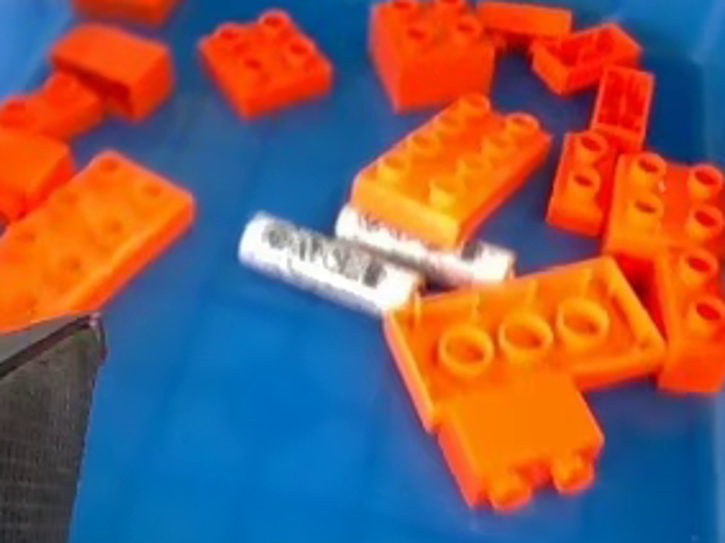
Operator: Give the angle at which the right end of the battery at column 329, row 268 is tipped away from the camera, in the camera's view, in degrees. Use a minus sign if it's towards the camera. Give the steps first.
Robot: Ends: right column 415, row 301; left column 243, row 234
Axis, left to right (right, down, forward): (0.91, 0.35, -0.23)
Result: -15
